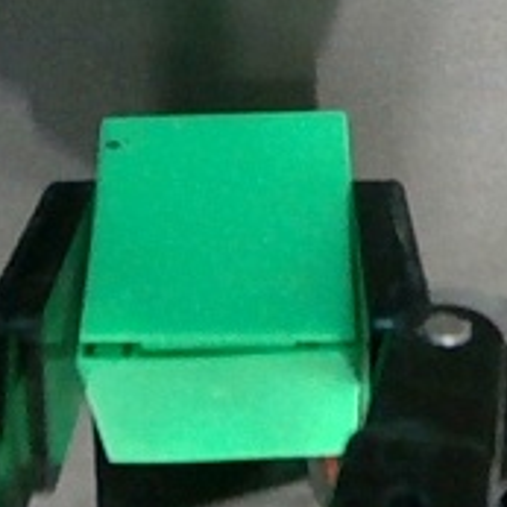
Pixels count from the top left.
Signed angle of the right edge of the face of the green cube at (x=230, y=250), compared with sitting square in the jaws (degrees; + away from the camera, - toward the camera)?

1

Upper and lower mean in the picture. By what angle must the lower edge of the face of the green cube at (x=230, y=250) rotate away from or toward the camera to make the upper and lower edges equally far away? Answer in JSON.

{"turn": "away", "degrees": 32}

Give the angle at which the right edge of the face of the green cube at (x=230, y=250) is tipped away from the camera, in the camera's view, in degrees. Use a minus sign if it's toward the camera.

-2

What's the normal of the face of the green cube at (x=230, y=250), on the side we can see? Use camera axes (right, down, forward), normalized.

(-0.02, -0.53, -0.85)

